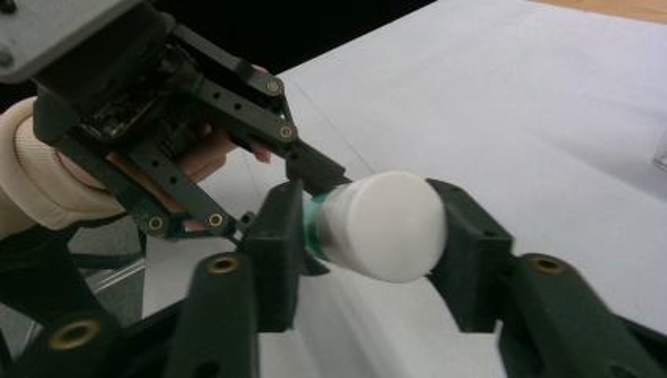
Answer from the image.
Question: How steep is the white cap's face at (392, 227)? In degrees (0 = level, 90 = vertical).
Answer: 50°

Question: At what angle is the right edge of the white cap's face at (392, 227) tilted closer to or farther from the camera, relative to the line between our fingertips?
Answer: farther by 11°

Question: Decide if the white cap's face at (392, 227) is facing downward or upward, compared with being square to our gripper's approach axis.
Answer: up

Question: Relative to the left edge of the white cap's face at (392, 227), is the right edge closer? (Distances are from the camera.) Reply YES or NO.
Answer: NO

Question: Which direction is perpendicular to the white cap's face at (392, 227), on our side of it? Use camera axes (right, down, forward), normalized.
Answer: (0.19, -0.09, -0.98)

